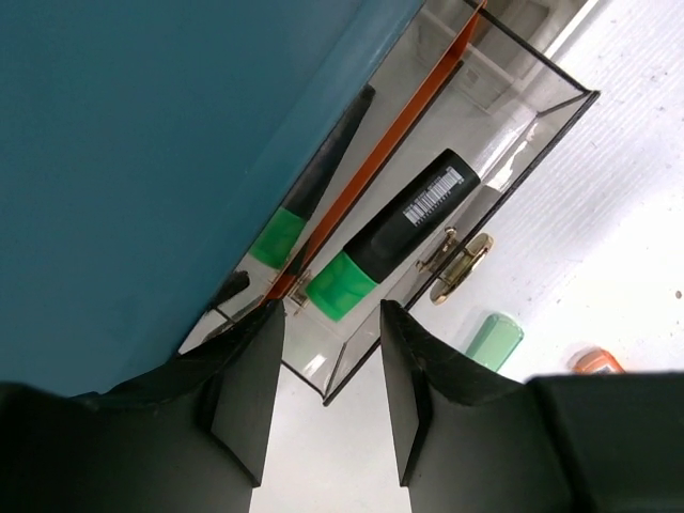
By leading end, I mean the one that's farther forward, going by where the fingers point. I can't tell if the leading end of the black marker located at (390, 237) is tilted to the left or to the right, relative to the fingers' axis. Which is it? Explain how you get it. Ends: right (465, 163); left (318, 308)
Axis, left to right (right, down, forward): [0.69, -0.69, -0.21]
Fingers: [0.00, -0.77, 0.64]
Result: to the right
